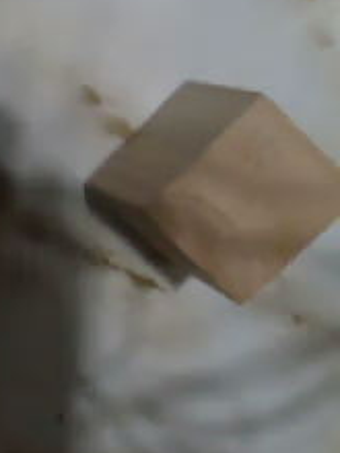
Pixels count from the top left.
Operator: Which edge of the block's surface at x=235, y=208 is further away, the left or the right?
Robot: right
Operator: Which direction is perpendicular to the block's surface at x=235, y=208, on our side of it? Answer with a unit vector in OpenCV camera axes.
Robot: [0.38, 0.22, -0.90]
